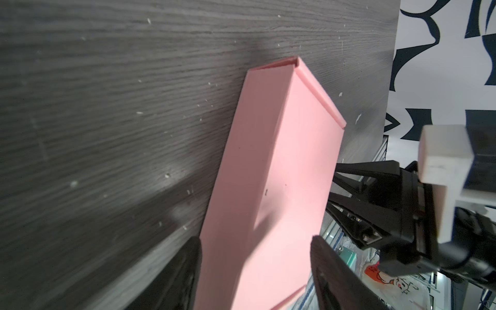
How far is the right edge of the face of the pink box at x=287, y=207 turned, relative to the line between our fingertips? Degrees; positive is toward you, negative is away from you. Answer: -44
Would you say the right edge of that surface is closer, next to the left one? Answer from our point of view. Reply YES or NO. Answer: NO
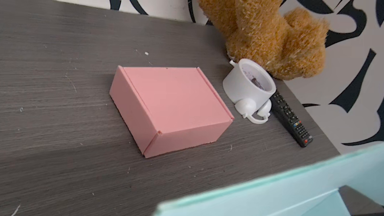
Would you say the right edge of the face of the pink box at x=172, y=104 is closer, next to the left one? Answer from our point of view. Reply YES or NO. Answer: NO
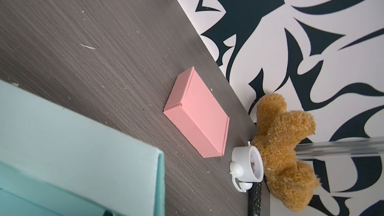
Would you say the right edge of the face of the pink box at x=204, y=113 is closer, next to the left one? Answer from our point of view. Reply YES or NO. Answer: NO
